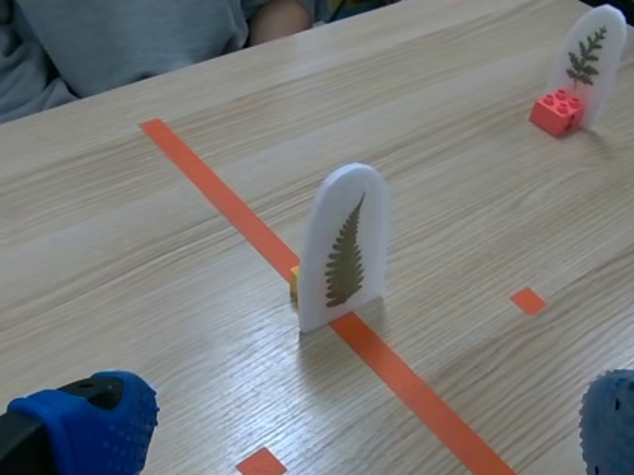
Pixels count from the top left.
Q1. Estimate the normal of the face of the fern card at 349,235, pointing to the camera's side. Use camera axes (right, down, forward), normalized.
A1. [0.56, 0.52, -0.64]

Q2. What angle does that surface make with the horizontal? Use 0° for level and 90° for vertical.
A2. 85°

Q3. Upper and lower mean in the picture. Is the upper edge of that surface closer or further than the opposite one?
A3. Closer

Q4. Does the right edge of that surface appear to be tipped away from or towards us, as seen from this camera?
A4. Away

